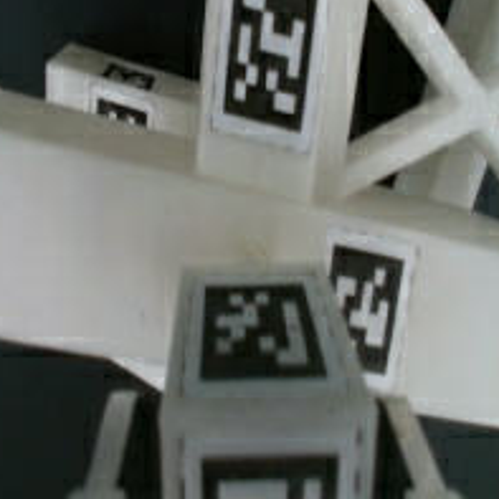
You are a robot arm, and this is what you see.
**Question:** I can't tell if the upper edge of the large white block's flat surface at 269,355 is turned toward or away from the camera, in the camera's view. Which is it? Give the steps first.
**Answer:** Normal (right, down, forward): (0.02, -0.91, -0.41)
Result: away

